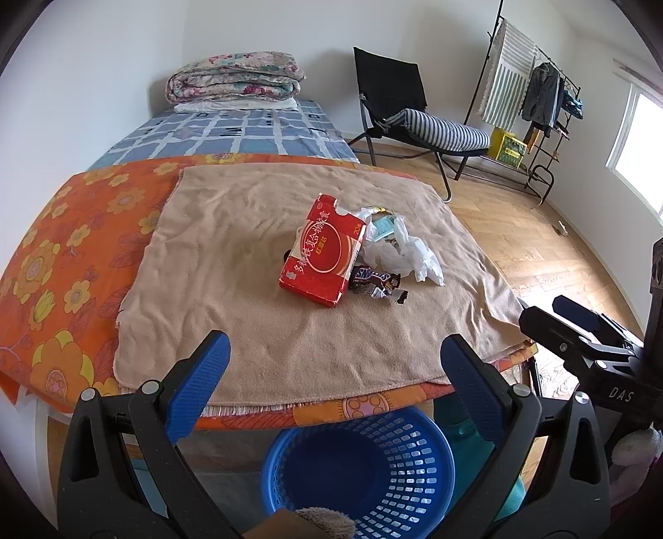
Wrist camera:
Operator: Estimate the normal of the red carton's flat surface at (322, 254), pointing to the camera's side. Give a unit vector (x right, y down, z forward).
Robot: x=0.20, y=-0.35, z=-0.92
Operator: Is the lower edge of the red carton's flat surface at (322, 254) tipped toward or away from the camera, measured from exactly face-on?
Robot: Toward the camera
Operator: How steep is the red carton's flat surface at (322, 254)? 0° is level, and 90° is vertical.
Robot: 20°
